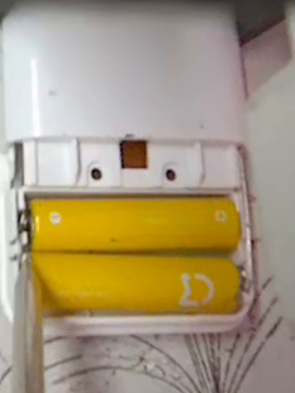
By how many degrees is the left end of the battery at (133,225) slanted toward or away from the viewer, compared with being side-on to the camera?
15 degrees toward the viewer
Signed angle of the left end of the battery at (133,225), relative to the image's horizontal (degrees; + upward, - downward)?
0
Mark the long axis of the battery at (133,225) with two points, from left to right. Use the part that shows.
(29,225) and (240,225)
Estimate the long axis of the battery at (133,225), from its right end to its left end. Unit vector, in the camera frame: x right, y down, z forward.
[-0.96, 0.00, -0.27]
